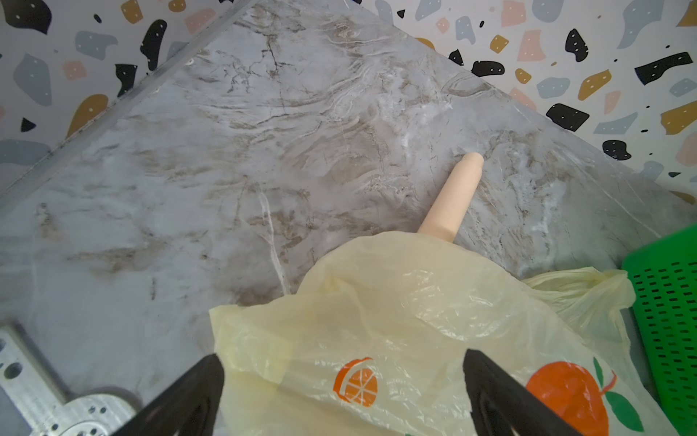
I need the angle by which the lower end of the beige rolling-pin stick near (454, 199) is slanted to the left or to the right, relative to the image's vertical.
left by 27 deg
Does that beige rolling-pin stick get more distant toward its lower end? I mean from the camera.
no
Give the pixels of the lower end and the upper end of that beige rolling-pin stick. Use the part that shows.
(433, 241) and (478, 153)
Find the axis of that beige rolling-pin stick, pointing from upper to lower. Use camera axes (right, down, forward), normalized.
x=-0.55, y=0.69, z=-0.47
